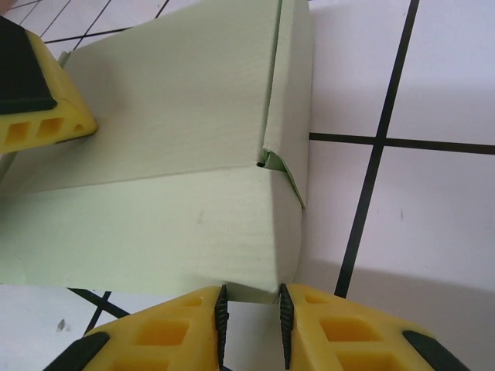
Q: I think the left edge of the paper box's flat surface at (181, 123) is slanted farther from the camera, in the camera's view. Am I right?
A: Yes
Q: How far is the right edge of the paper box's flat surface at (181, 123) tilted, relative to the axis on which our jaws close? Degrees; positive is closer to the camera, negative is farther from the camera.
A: 22
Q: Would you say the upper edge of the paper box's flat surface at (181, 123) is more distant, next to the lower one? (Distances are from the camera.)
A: Yes
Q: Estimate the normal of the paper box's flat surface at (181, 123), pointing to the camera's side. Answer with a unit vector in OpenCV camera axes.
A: x=-0.40, y=-0.43, z=-0.81
